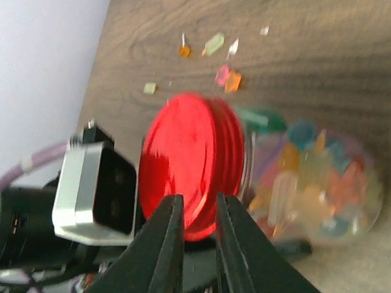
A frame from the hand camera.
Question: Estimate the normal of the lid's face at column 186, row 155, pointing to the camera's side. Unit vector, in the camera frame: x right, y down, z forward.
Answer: x=-0.81, y=-0.13, z=-0.58

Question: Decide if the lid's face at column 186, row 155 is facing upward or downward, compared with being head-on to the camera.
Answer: Up

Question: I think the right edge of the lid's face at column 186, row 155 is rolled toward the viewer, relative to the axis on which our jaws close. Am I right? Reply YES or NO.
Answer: YES

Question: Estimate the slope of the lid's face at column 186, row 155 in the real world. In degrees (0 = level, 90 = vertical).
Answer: 2°

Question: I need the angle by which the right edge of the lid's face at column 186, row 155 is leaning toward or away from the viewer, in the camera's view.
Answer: Toward by 56°

